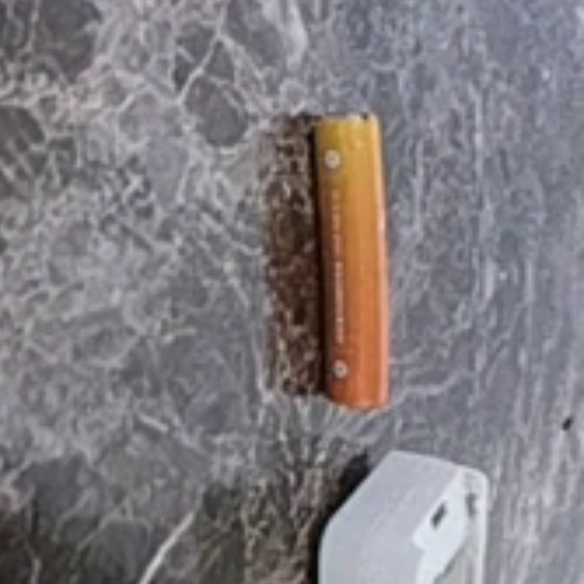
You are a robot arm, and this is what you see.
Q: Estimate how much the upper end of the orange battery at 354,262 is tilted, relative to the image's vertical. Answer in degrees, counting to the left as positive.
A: 2
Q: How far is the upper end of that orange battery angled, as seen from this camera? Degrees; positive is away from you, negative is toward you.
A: -10
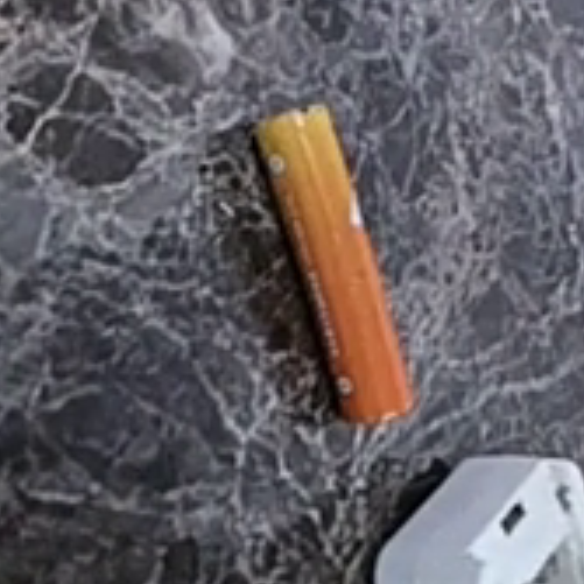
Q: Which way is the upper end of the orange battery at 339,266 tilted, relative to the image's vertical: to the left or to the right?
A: Left
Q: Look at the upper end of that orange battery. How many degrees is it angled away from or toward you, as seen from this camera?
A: 7 degrees toward
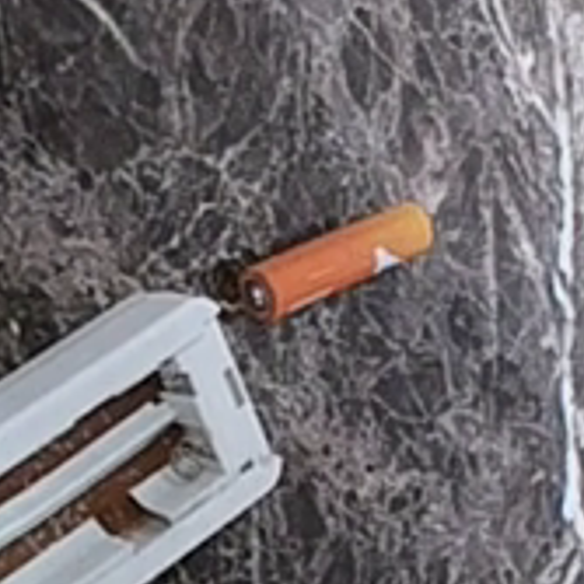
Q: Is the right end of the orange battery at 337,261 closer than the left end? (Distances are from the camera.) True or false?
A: False
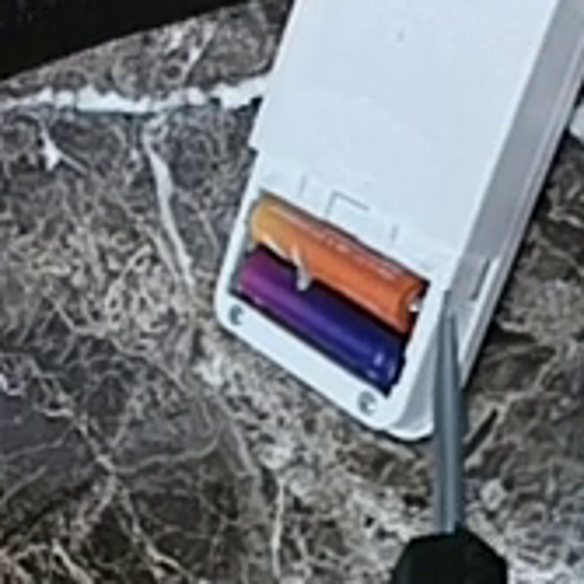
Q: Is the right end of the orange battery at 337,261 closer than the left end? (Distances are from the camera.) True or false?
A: True
